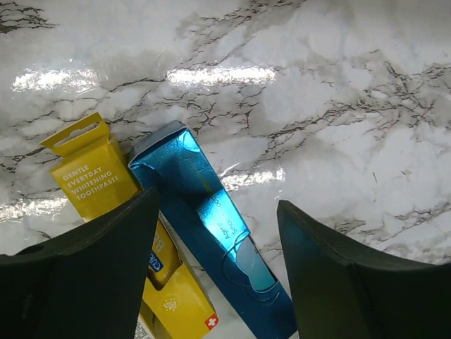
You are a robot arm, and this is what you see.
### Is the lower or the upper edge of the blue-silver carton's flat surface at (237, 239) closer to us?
upper

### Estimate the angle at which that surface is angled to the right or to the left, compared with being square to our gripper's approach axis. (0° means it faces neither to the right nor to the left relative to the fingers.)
right by 23 degrees

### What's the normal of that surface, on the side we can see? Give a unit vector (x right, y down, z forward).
x=0.31, y=0.22, z=-0.92

